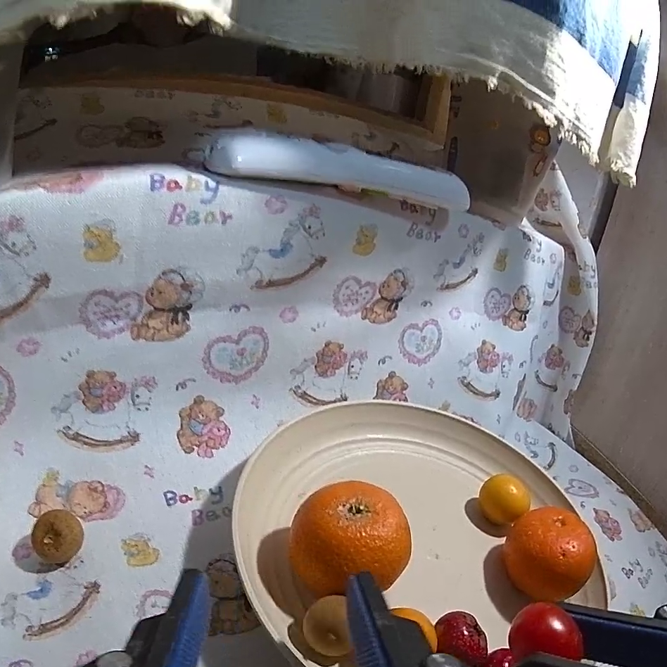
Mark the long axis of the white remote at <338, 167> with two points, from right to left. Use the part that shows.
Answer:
<471, 201> and <201, 152>
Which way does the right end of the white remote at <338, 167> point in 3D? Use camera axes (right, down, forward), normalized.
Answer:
x=0.89, y=0.01, z=0.45
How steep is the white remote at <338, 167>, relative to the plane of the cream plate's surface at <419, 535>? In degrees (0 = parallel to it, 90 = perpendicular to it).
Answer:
2 degrees
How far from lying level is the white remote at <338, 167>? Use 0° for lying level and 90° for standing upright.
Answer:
0 degrees
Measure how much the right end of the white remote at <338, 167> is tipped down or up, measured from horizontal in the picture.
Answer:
down by 10 degrees
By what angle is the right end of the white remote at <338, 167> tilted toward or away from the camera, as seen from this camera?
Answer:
away from the camera by 28 degrees
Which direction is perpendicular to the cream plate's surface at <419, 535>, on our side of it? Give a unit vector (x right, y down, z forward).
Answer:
x=0.26, y=-0.87, z=-0.42
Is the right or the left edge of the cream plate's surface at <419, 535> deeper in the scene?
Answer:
the right edge
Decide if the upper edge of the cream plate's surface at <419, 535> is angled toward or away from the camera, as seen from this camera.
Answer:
away from the camera
